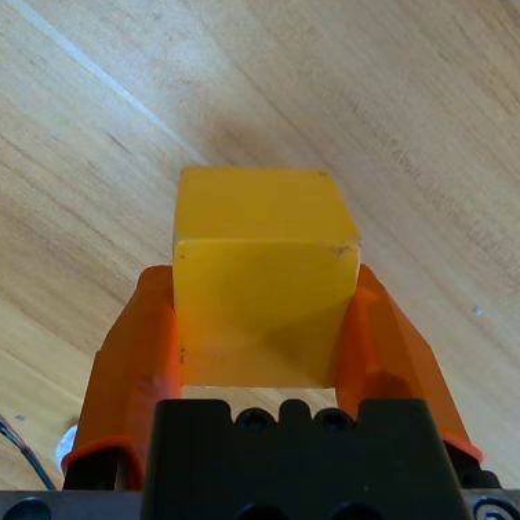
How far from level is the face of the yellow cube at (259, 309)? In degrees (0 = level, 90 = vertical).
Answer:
4 degrees
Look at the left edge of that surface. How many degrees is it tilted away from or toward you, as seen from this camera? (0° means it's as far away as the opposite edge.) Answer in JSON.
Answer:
{"direction": "toward", "degrees": 3}
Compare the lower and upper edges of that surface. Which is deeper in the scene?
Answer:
the lower edge
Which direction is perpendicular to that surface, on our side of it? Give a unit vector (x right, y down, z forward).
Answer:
(0.05, 0.51, -0.86)
